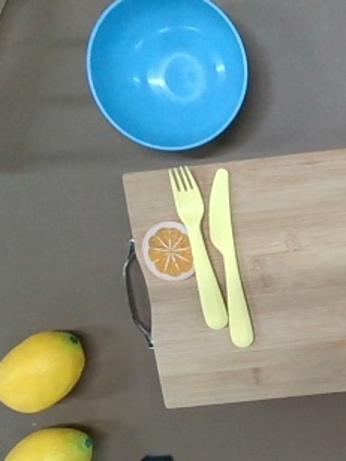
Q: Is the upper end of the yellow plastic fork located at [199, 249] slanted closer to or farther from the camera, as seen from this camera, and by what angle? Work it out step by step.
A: Ends: upper [180, 167]; lower [217, 329]
Axis, lower to upper (right, down, forward): [-0.21, -0.97, -0.07]
Result: closer to the camera by 6°
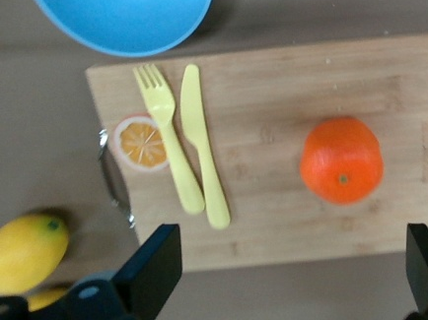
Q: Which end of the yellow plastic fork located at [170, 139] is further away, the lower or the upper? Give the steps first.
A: Ends: lower [195, 214]; upper [146, 64]
Axis, upper to lower (right, down, forward): [0.26, 0.86, 0.43]
Result: the lower end
